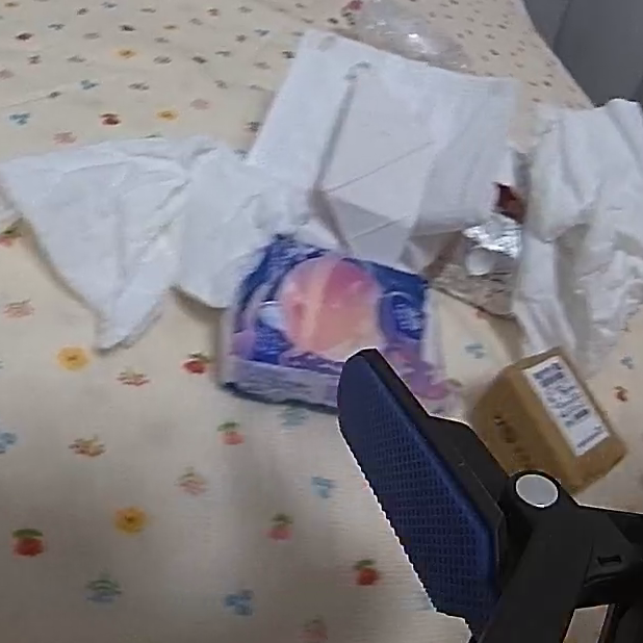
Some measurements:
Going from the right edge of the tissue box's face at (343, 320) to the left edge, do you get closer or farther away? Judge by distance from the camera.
Closer.
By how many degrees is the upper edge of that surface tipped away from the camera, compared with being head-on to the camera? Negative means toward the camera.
35
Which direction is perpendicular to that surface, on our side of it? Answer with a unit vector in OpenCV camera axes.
[0.32, -0.54, -0.78]
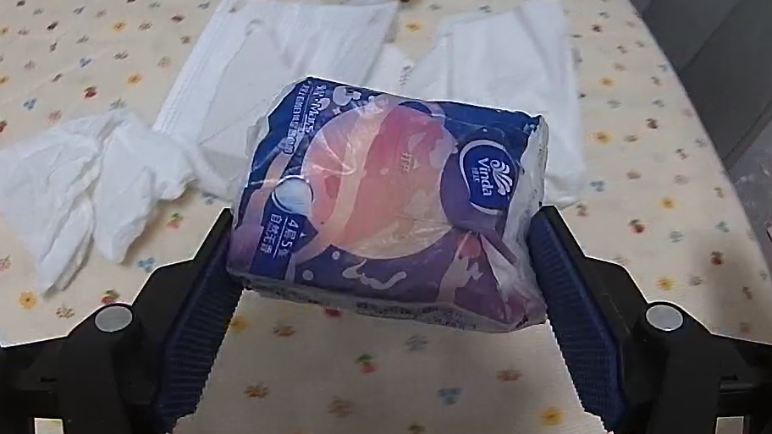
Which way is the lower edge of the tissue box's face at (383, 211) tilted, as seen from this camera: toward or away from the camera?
Toward the camera.
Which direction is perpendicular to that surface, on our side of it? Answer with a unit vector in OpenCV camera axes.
[-0.01, -0.35, -0.94]
